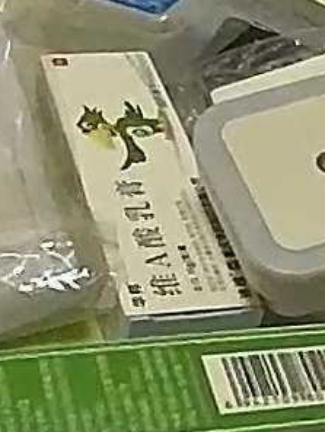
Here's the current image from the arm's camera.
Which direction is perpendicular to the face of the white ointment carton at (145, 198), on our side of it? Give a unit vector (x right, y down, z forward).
x=0.14, y=-0.74, z=-0.65
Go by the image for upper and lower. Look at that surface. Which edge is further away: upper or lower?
upper
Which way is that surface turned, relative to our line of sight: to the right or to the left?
right
